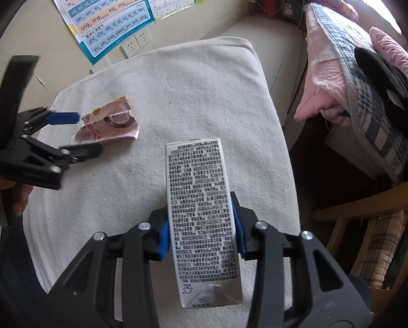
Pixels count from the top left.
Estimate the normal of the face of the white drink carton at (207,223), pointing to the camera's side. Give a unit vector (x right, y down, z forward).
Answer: [-0.07, -0.34, -0.94]
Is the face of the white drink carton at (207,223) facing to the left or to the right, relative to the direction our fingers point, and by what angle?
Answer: Left by 6 degrees.
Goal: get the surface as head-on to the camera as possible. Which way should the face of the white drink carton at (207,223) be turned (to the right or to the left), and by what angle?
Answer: Turn it right by 3 degrees.
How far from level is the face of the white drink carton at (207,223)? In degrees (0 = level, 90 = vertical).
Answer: 3 degrees.
